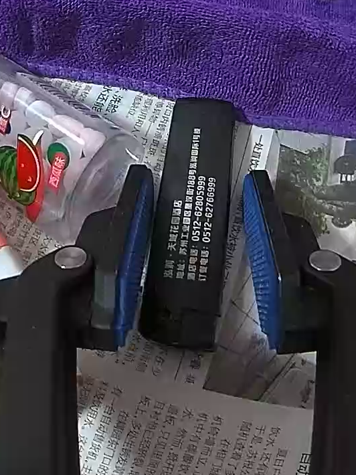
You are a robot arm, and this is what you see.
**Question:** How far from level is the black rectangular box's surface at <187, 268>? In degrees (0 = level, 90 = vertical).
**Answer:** 5°.

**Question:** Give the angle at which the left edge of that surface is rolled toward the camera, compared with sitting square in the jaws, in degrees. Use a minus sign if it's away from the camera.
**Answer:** 2

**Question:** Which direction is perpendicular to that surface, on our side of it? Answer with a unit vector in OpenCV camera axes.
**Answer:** (-0.01, -0.18, -0.98)

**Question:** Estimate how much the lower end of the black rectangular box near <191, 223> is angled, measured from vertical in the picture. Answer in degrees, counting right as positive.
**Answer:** -7

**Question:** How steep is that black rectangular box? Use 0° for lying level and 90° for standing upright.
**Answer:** 2°.

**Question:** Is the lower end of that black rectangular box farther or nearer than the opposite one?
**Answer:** Nearer.

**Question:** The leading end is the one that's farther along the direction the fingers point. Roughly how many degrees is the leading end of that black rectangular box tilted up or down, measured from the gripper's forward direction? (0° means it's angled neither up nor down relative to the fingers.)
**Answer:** Up by 39°.

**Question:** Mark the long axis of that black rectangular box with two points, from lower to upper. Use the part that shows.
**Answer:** <174, 346> and <206, 98>

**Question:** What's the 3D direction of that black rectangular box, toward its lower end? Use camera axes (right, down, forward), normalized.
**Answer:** (-0.13, 0.96, -0.24)

